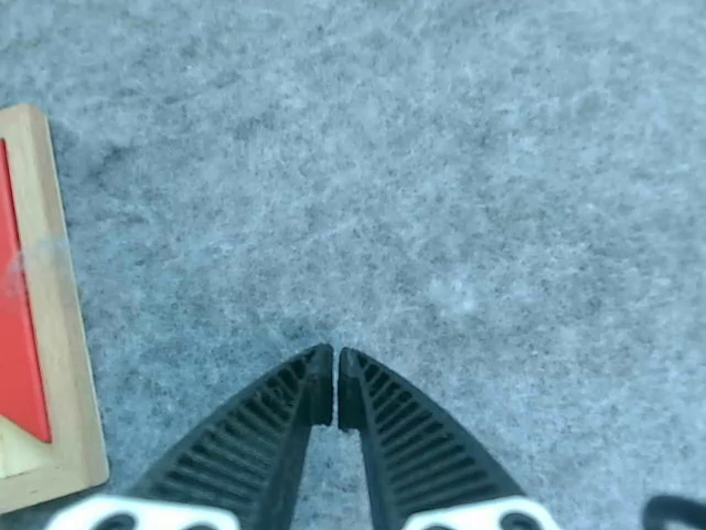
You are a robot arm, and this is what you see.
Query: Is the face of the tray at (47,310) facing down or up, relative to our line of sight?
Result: up
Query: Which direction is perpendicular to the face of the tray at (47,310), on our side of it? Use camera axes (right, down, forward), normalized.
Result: x=-0.03, y=-0.23, z=-0.97
